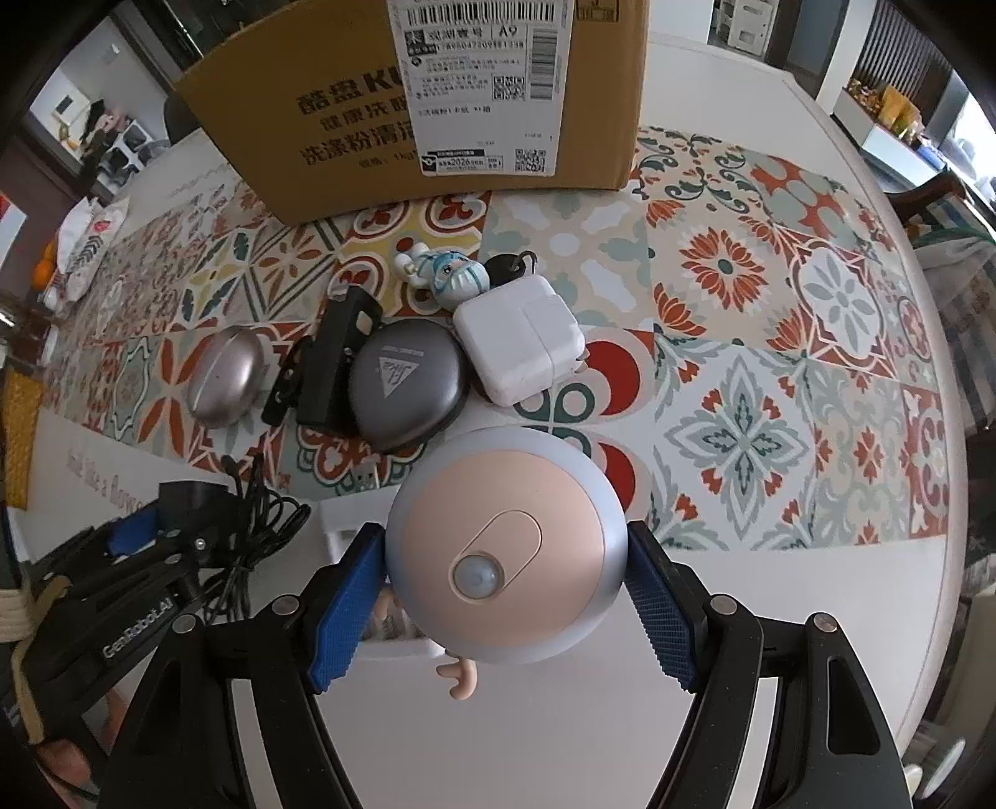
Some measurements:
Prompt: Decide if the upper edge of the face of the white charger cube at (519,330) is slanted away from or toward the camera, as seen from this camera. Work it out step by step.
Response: Normal (right, down, forward): [-0.13, -0.29, -0.95]
Result: Away.

